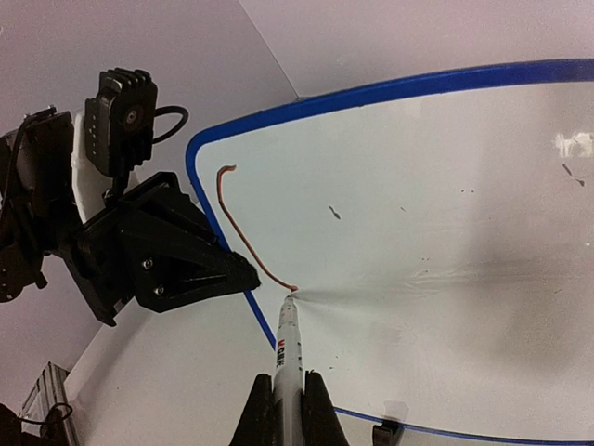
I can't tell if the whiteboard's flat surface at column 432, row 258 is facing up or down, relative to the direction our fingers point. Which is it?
Down.
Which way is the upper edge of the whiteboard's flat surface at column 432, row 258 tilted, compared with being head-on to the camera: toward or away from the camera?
Toward.
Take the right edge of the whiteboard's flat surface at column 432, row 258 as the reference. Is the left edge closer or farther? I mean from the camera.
Farther.
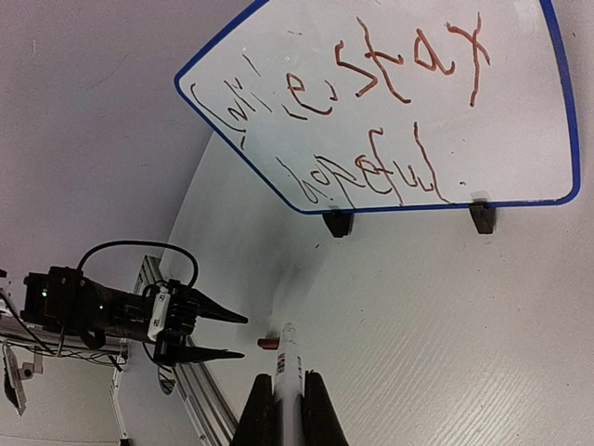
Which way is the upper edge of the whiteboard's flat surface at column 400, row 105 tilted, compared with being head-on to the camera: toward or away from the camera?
Toward.
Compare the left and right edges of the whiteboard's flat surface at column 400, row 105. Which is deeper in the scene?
Left.
